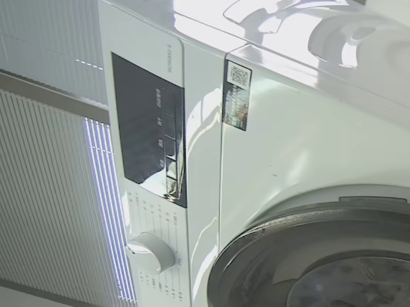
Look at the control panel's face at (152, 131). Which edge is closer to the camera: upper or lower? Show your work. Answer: Normal (right, down, forward): [-0.61, 0.41, -0.68]
Result: upper
